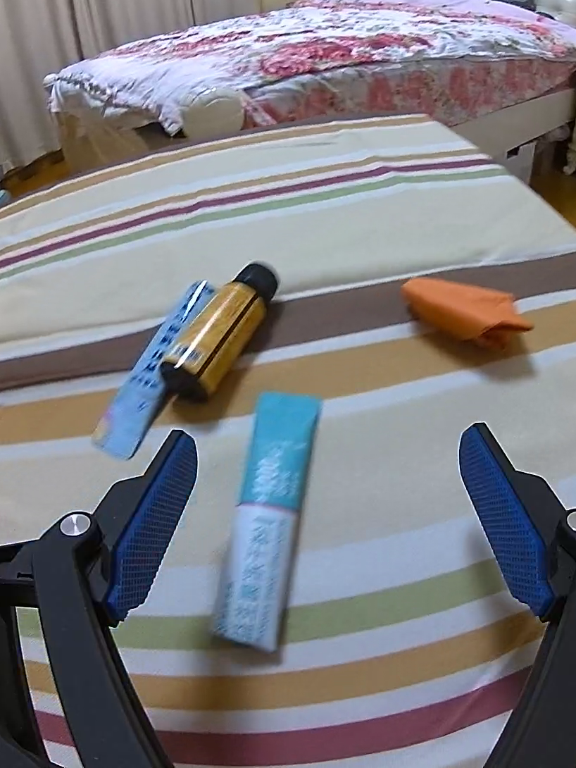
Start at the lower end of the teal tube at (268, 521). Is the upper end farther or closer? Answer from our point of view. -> farther
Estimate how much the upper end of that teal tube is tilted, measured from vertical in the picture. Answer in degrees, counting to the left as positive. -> -10
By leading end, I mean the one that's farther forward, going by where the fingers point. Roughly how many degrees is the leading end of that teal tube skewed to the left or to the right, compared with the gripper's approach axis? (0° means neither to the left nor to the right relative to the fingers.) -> to the right by 6 degrees
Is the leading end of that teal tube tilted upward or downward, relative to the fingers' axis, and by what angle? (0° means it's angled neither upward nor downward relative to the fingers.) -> upward by 26 degrees
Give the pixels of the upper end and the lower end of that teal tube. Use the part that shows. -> (291, 392) and (247, 649)
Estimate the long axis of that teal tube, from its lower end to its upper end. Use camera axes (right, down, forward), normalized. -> x=0.15, y=-0.75, z=0.64
